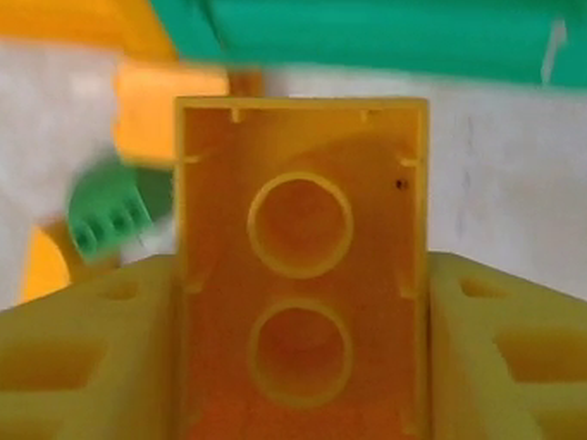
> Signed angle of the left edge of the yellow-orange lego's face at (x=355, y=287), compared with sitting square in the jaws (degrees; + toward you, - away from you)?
-7
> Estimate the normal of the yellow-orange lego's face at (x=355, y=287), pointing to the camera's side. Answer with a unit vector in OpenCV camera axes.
x=-0.12, y=0.07, z=-0.99
